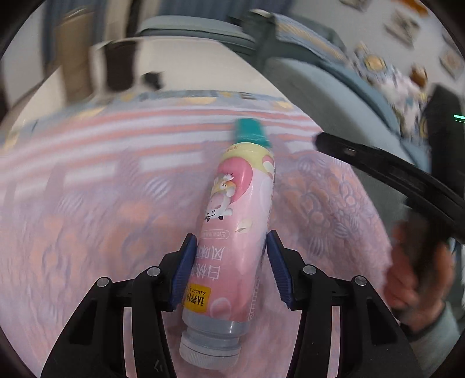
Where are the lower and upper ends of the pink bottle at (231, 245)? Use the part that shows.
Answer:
(205, 368) and (254, 118)
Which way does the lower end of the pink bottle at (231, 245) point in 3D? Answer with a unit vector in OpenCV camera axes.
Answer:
[-0.18, 0.86, -0.47]
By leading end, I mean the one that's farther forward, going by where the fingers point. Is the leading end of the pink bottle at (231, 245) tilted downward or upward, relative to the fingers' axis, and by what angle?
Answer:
up by 47°
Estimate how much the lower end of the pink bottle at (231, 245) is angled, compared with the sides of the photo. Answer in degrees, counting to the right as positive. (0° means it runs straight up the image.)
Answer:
-11
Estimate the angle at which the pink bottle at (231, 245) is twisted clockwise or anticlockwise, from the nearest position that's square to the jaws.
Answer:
clockwise by 14°
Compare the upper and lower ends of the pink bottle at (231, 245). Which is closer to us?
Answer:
lower
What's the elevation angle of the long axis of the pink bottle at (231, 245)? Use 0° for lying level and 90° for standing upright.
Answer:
8°
